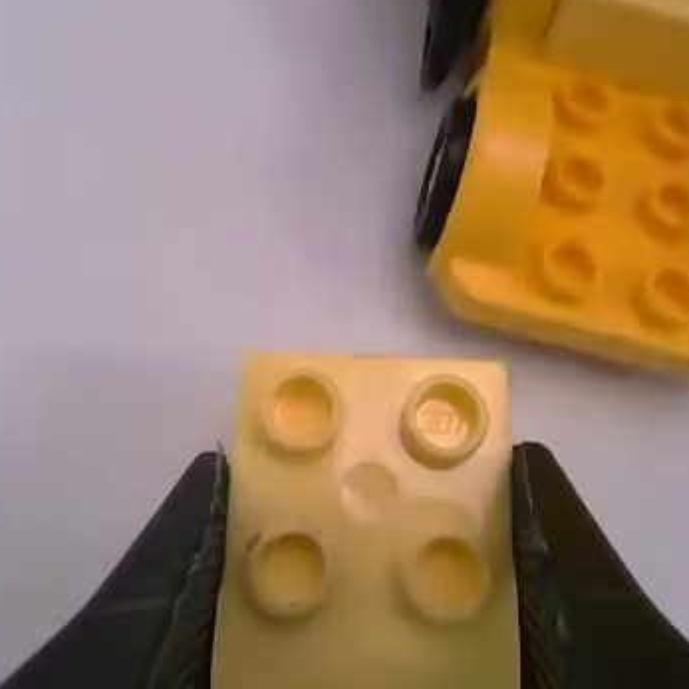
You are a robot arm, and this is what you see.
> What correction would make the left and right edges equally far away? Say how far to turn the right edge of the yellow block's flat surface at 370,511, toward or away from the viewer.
turn it 2 degrees toward the viewer
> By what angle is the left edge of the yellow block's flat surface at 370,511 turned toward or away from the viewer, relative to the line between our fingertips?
0 degrees
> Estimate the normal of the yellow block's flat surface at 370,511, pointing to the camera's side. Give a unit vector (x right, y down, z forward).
x=0.00, y=-0.22, z=-0.98
